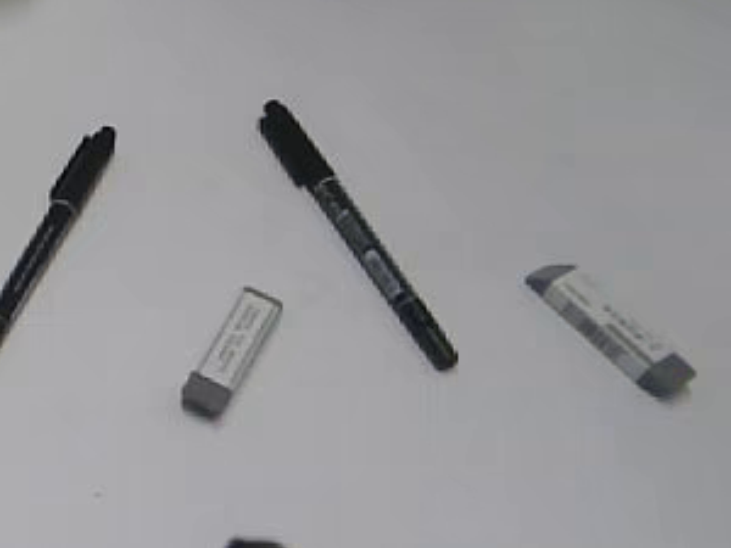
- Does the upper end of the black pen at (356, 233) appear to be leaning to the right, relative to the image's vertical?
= No.
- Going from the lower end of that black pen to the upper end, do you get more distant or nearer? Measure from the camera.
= More distant.
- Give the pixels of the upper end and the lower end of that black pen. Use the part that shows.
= (264, 105) and (452, 366)
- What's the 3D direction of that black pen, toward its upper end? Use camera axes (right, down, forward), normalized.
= x=-0.50, y=-0.75, z=0.44
